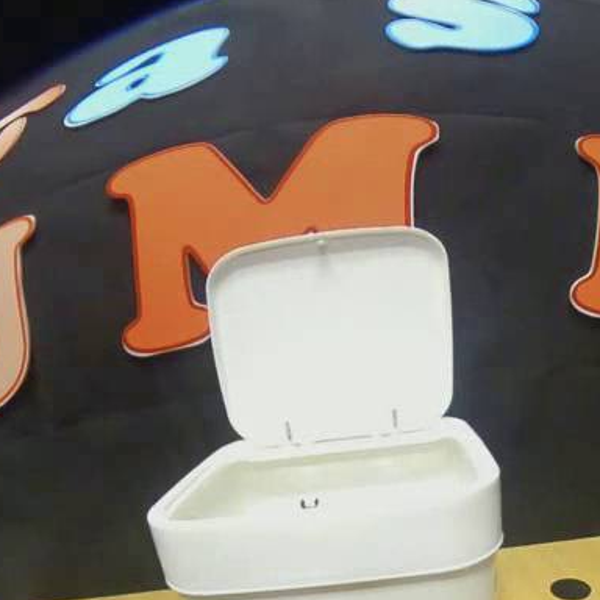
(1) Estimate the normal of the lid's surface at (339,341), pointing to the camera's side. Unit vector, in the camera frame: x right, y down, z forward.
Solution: x=-0.19, y=-0.02, z=-0.98
